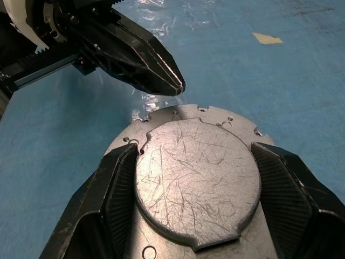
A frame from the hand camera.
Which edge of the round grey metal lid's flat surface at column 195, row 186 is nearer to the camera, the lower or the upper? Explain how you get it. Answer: Normal (right, down, forward): (-0.02, -0.66, -0.75)
Result: the lower edge
